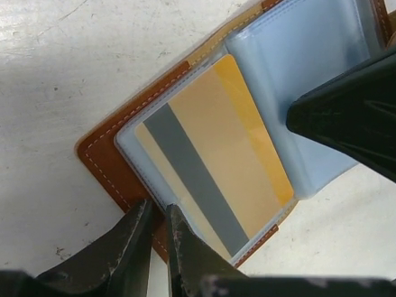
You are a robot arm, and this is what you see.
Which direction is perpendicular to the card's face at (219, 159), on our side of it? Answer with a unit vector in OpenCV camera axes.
x=0.54, y=0.14, z=-0.83
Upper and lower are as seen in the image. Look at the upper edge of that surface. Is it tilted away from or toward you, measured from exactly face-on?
toward
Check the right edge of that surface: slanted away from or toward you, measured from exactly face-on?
away
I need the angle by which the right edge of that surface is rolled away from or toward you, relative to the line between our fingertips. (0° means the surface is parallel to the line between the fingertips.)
29 deg away
